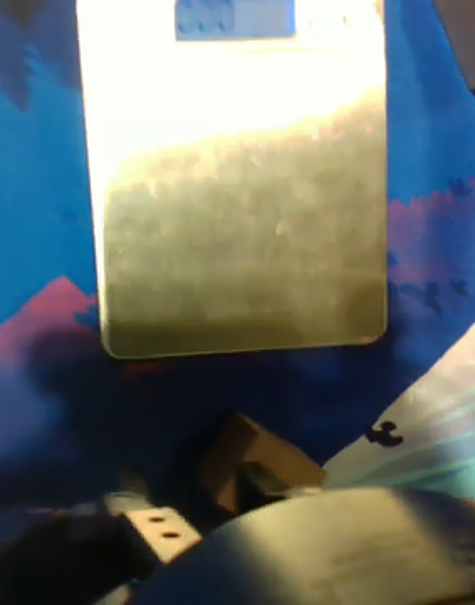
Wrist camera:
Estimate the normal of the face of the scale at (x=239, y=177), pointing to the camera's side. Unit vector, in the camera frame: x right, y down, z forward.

(0.29, 0.14, -0.95)

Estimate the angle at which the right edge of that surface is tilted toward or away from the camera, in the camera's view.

17 deg away from the camera

